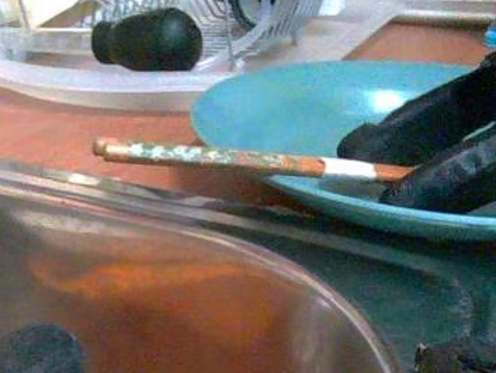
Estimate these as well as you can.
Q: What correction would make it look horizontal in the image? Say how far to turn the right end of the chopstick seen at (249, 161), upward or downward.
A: turn it 4° upward
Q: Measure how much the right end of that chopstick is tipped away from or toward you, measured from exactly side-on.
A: 19° away from me
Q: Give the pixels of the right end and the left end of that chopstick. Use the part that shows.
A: (411, 174) and (93, 150)
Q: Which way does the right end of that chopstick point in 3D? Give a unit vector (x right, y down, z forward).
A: (0.95, 0.07, 0.30)
